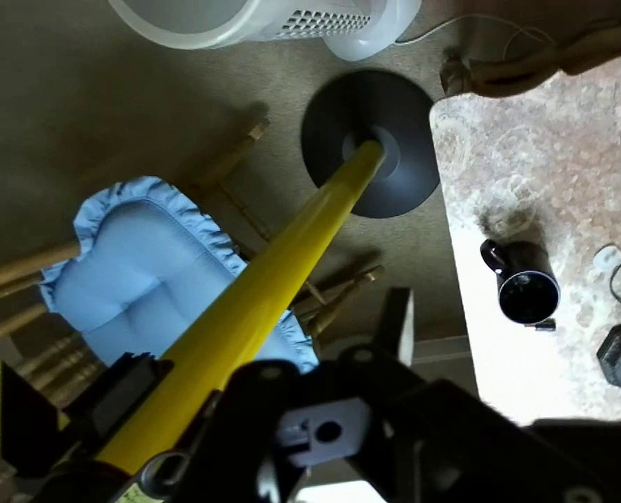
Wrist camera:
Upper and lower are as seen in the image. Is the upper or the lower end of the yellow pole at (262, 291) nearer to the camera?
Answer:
Lower
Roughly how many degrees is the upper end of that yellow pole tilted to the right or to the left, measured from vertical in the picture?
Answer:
39 deg right
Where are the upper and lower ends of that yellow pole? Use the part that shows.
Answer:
(380, 145) and (118, 471)
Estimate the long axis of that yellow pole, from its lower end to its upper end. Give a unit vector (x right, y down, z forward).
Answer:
[0.27, -0.38, 0.88]
